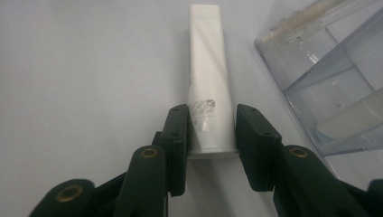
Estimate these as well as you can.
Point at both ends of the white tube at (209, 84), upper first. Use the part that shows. (203, 3) and (214, 158)
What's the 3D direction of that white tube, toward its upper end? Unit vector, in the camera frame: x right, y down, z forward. (-0.02, -0.92, 0.39)
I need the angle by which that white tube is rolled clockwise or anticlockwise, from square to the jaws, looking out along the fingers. anticlockwise by 2 deg
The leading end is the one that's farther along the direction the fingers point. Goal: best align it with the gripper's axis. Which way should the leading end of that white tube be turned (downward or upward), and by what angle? turn it downward by 49 deg
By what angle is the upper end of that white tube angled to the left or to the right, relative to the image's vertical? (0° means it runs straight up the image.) to the left by 4 deg
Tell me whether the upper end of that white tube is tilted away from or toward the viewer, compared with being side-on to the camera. away from the viewer
